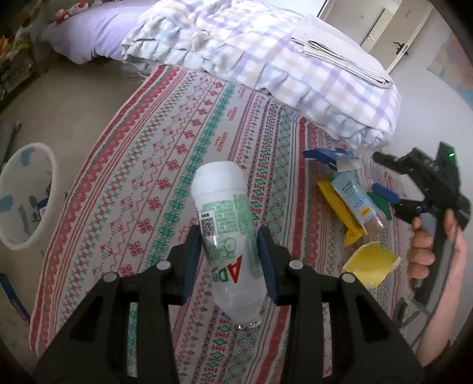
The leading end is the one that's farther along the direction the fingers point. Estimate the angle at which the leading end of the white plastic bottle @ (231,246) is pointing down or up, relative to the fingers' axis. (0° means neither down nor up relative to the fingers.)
Up by 67°.

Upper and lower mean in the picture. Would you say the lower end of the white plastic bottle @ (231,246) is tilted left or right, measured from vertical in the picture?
Right.

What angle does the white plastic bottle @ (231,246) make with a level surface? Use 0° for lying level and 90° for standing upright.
15°.

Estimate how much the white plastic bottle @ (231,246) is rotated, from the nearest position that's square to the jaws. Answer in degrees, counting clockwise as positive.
-12

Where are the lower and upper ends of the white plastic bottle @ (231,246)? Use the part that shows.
(247,329) and (215,161)

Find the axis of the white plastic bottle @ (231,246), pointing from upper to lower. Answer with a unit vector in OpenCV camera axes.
x=0.19, y=0.98, z=-0.10

